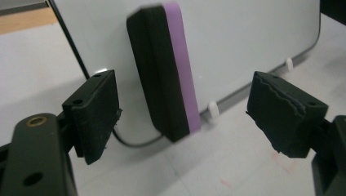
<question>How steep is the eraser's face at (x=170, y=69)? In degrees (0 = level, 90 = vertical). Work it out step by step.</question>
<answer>Normal (right, down, forward): x=0.39, y=0.18, z=-0.90
Up: x=0.11, y=-0.56, z=-0.82
Result: 47°</answer>
